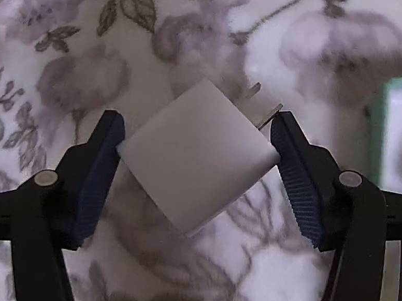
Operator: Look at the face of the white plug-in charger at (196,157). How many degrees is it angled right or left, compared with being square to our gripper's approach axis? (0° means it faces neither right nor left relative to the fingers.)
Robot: 10 deg left.
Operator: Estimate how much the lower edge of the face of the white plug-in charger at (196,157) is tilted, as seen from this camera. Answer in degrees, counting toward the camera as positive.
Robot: 6
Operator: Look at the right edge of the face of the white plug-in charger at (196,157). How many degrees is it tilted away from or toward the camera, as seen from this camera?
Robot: 7 deg toward.
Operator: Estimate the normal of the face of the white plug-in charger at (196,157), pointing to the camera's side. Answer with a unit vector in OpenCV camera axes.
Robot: x=-0.10, y=-0.12, z=-0.99
